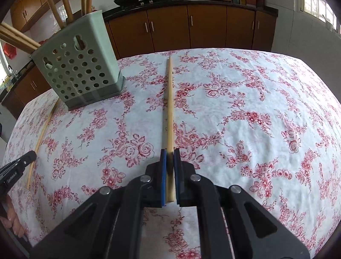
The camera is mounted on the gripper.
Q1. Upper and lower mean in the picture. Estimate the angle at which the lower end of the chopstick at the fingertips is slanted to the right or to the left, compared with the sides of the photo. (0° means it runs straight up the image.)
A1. 0°.

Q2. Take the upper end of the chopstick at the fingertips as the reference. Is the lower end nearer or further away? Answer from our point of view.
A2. Nearer.

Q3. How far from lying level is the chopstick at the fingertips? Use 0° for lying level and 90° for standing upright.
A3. 1°.

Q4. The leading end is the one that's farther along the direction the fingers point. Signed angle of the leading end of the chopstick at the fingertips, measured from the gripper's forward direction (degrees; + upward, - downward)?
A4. 37

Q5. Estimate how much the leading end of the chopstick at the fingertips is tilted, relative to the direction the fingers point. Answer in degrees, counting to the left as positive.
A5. 0

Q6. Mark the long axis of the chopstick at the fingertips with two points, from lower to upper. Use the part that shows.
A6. [170, 202] and [170, 56]

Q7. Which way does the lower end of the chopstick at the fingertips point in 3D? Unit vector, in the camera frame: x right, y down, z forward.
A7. [0.00, 0.82, -0.57]

